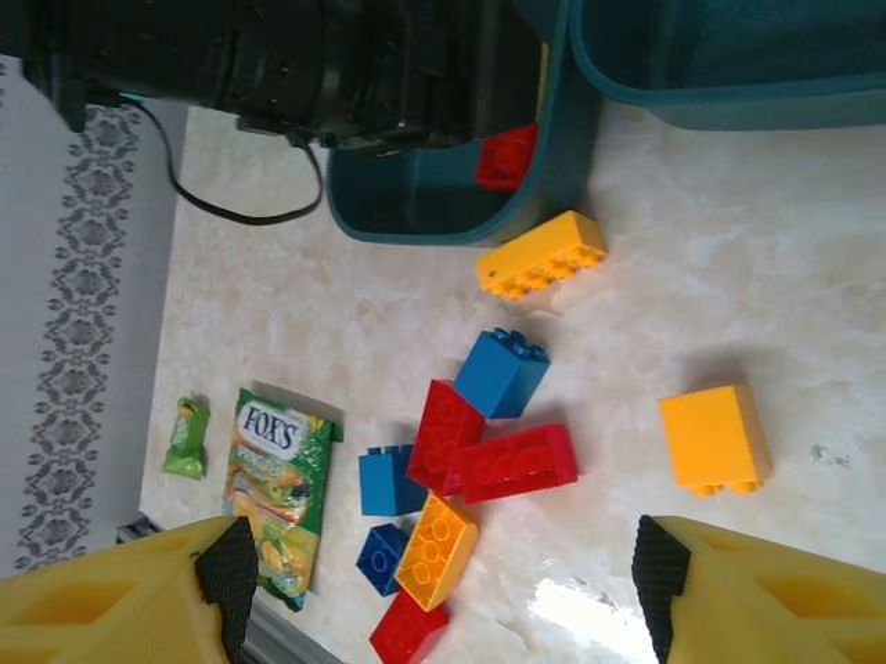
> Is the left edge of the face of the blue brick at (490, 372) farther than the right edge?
Yes
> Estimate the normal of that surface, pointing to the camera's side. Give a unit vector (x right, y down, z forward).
(-0.64, -0.09, -0.76)
